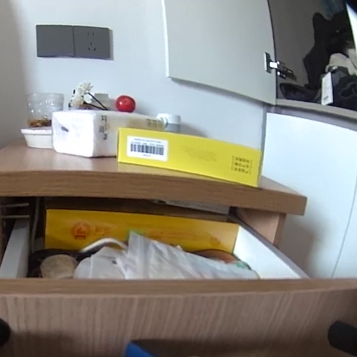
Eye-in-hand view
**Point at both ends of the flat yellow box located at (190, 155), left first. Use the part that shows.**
(117, 145) and (261, 171)

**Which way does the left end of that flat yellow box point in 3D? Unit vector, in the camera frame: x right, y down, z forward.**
(-0.99, -0.15, 0.05)

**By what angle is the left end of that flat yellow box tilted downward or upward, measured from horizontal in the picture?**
upward by 10°

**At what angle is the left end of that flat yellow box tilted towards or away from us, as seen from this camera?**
away from us by 1°

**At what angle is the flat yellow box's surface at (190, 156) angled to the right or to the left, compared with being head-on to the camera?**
to the left by 1°

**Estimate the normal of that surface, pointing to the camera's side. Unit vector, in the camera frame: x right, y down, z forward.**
(-0.07, 0.16, -0.98)

